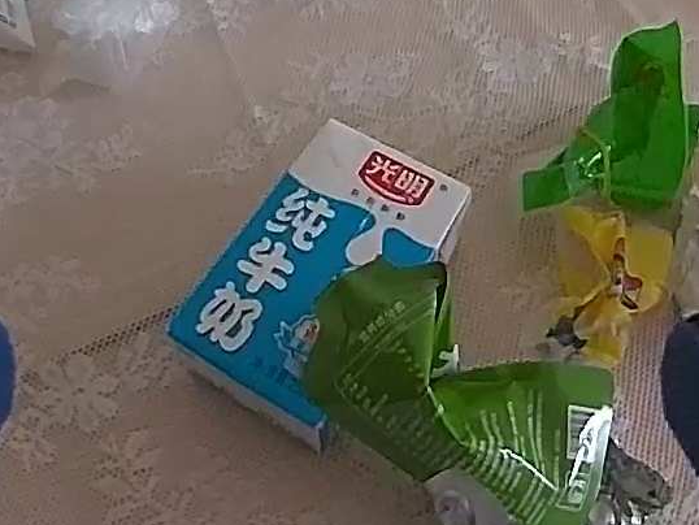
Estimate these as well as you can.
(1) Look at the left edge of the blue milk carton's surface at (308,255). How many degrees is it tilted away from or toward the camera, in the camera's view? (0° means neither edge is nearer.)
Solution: 2° away.
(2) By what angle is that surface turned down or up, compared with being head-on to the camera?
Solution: 26° up.
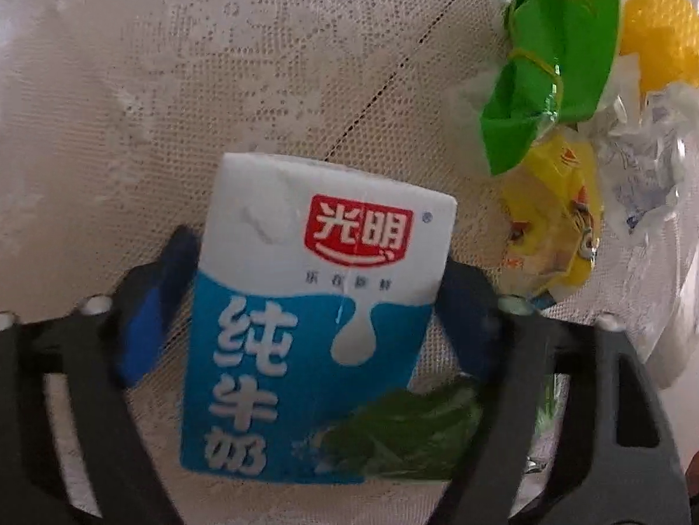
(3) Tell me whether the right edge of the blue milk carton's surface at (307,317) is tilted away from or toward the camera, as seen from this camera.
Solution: Away.
